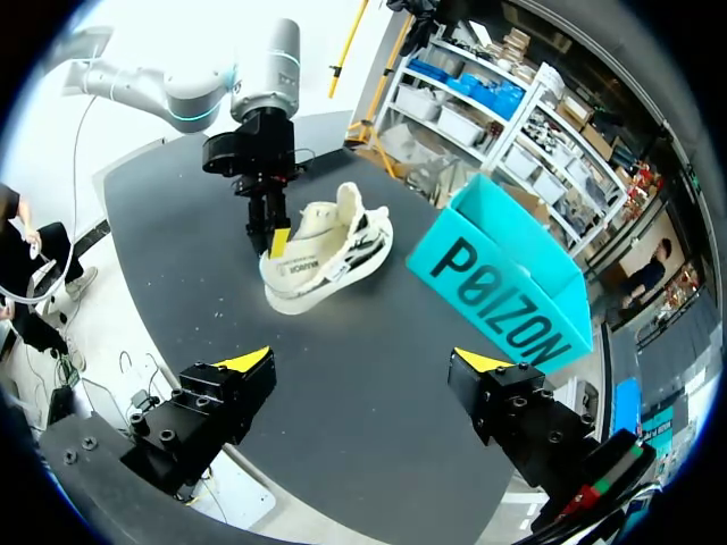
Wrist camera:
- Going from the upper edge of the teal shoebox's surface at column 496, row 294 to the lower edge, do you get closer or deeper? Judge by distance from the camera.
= deeper
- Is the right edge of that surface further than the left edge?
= no
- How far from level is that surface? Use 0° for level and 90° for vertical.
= 90°
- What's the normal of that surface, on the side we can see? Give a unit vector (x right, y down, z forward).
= (-0.60, 0.50, -0.62)
